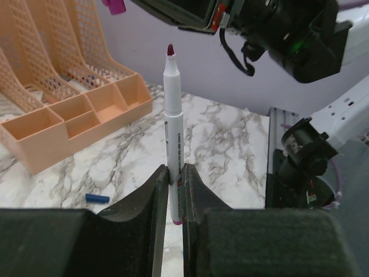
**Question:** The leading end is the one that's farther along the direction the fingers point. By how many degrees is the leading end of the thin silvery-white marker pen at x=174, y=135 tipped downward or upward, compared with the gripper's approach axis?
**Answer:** up by 73°

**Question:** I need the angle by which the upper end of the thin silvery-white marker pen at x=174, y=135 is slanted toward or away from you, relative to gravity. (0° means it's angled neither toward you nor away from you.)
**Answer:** away by 8°

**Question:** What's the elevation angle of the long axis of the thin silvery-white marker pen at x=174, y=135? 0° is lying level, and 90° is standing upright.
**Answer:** 79°

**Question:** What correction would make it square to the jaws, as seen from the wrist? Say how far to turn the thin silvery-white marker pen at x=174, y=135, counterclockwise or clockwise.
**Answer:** 0°

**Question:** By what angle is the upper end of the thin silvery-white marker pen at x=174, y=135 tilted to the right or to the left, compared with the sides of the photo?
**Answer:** left by 1°

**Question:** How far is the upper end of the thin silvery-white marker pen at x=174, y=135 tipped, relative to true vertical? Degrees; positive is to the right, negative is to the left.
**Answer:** -8

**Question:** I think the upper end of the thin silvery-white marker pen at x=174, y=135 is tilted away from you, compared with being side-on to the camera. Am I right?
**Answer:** no

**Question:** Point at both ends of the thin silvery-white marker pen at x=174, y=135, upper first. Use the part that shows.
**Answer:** x=171, y=44 and x=176, y=224

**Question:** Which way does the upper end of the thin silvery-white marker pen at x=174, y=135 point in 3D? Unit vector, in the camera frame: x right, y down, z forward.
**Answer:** (0.00, -0.85, -0.53)

